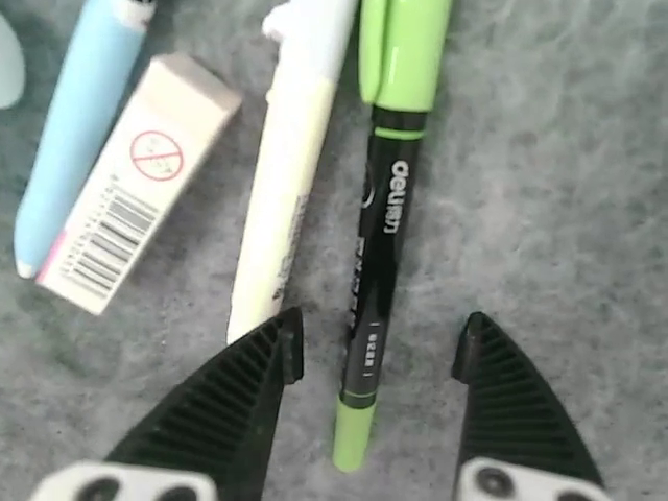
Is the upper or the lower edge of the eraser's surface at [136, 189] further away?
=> lower
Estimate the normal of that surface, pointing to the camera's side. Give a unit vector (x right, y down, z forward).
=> (-0.05, 0.44, -0.90)
